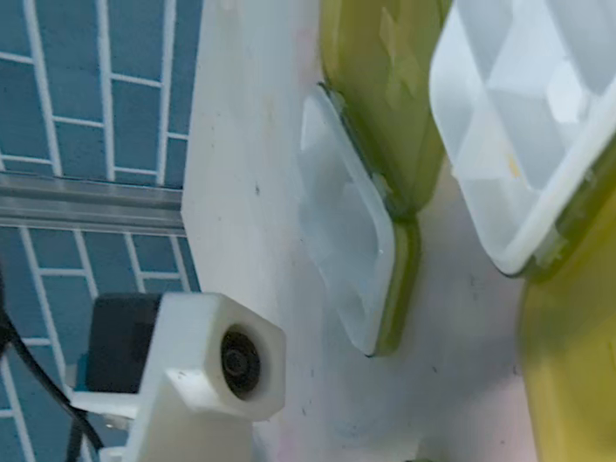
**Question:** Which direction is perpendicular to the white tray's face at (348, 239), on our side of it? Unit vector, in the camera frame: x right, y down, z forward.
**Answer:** [-0.92, 0.03, -0.40]

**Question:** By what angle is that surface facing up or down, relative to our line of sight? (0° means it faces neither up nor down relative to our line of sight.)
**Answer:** 3 deg down.

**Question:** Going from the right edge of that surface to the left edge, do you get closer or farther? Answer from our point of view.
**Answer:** Farther.

